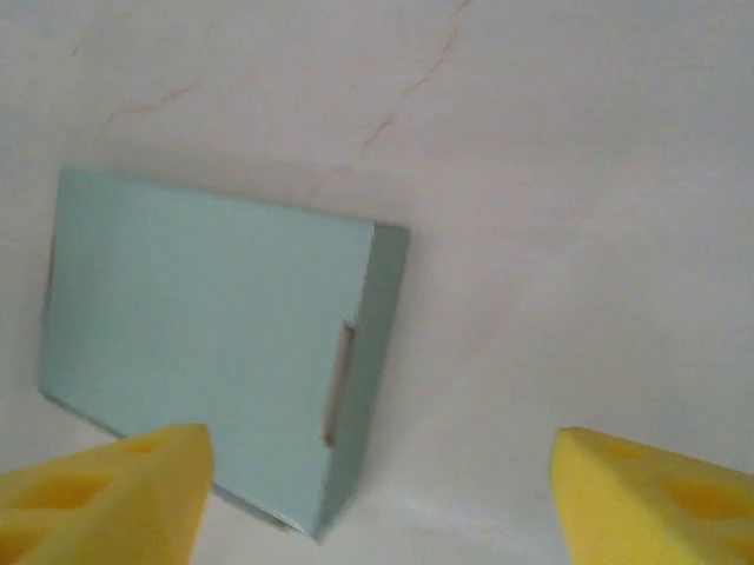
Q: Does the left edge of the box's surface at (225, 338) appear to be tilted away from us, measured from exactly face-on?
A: yes
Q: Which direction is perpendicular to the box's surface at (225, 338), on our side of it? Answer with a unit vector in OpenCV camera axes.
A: x=-0.42, y=0.00, z=-0.91
